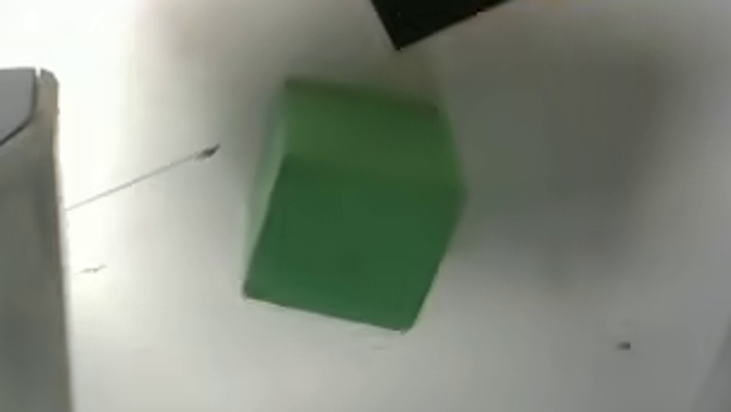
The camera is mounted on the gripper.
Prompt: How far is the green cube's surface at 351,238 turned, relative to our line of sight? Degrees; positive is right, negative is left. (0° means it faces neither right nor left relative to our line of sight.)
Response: 3

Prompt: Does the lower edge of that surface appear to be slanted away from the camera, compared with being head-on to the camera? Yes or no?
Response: Yes.

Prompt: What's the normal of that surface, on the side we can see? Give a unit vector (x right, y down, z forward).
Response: (0.07, 0.50, -0.86)

